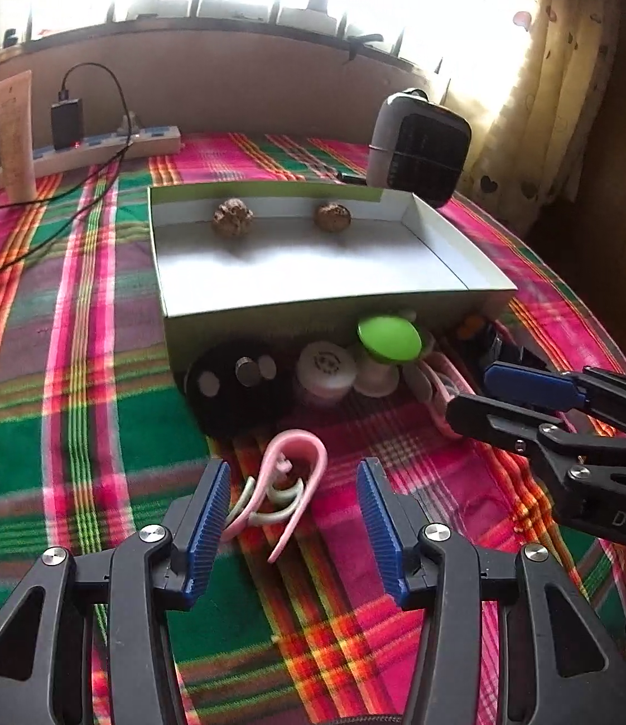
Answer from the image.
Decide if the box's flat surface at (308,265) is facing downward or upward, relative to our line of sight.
Upward
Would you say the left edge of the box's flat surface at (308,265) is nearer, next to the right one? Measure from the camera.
Yep
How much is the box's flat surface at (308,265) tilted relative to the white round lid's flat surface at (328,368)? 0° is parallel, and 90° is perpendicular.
1 deg
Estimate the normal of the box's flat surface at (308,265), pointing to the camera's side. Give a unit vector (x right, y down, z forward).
(0.23, -0.62, -0.75)
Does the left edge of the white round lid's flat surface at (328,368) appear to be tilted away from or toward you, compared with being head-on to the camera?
Toward me
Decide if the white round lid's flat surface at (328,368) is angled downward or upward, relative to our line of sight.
Upward
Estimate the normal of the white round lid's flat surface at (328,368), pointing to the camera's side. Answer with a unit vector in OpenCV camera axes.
(0.22, -0.61, -0.76)
